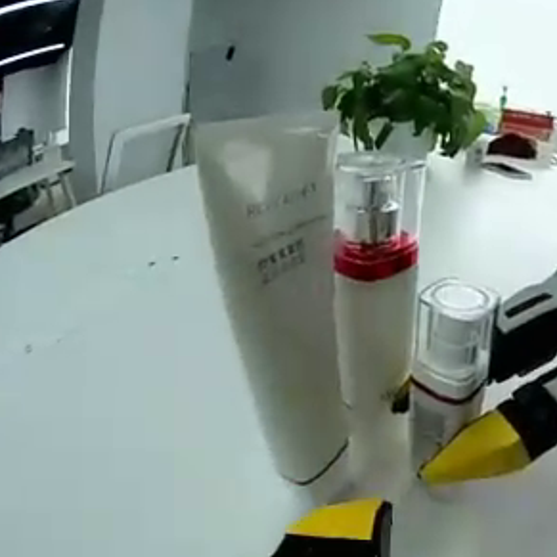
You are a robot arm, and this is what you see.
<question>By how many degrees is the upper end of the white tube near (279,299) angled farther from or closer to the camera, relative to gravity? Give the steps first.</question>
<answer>Ends: upper (266,116); lower (321,480)
Axis, lower to upper (right, down, forward): [-0.14, -0.90, -0.40]
Up: [-0.10, -0.89, -0.44]
Result: 2° farther</answer>
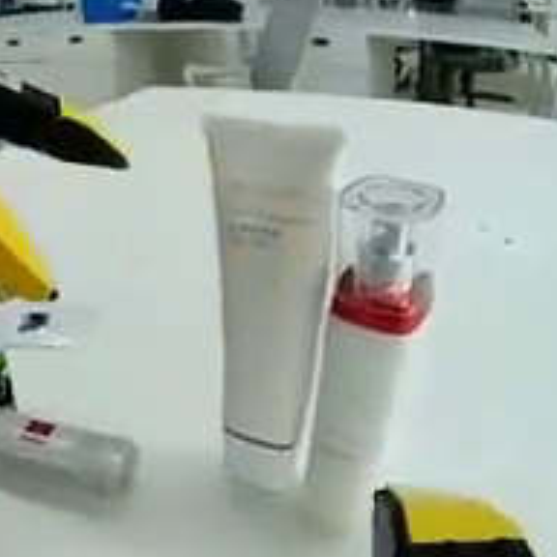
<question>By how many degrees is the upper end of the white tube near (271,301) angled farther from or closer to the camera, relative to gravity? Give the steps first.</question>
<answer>Ends: upper (275,115); lower (254,485)
Axis, lower to upper (right, down, forward): [0.04, -0.91, -0.42]
Up: [0.04, -0.88, -0.48]
Result: 4° farther</answer>
